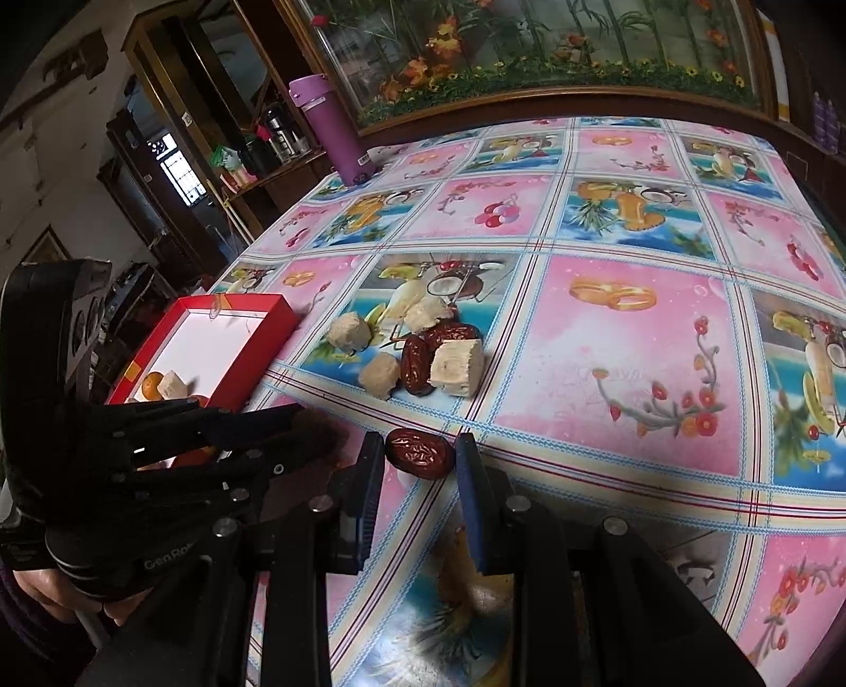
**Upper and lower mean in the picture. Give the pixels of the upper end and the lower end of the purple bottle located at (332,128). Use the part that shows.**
(302,75) and (362,182)

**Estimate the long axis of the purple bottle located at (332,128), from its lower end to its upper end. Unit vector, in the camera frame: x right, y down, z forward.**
(-0.36, -0.63, -0.69)

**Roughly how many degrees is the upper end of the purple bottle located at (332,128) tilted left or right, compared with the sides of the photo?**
left by 29 deg

